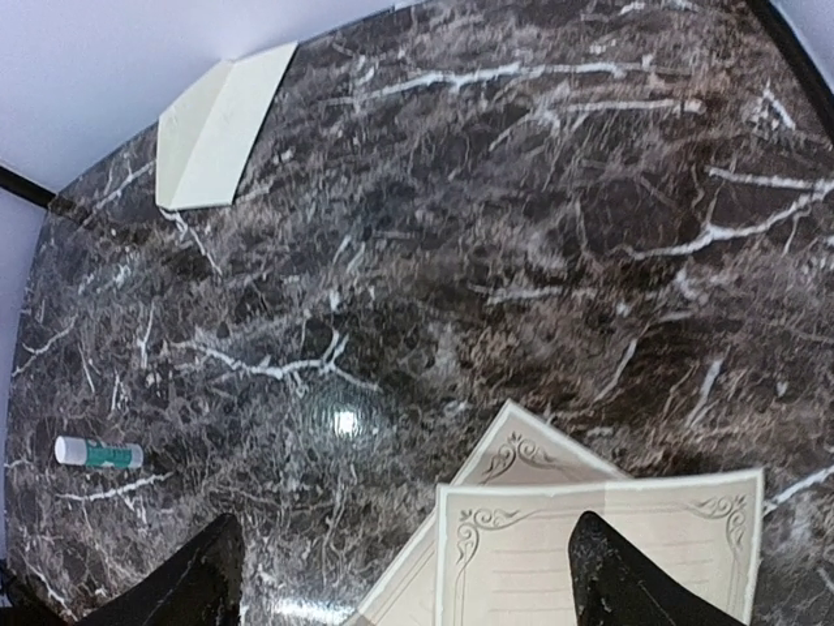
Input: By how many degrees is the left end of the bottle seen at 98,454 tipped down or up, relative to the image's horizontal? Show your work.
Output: Ends: left 55,448; right 142,459
Result: 7° up.
